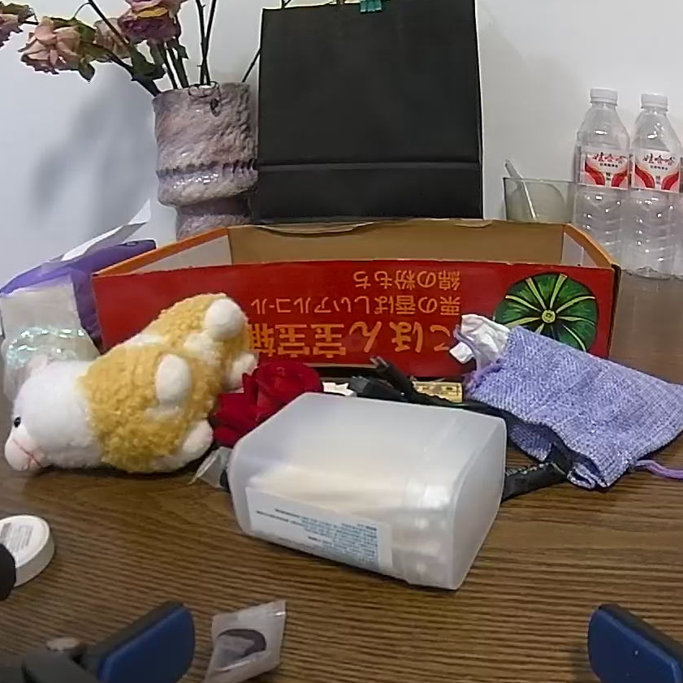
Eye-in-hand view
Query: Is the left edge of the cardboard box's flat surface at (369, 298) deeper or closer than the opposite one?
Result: Deeper.
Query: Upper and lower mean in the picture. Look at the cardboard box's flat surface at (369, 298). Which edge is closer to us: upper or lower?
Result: Upper.
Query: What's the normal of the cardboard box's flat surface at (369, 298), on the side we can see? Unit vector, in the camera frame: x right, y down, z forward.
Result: (-0.23, 0.33, -0.92)
